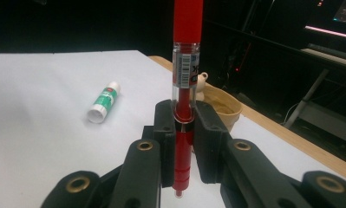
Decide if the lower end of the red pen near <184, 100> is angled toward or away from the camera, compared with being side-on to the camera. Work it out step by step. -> Ends: lower <182, 197>; upper <186, 0>
Axis, upper to lower (right, down, forward): (0.01, 0.89, 0.46)
Result: Away.
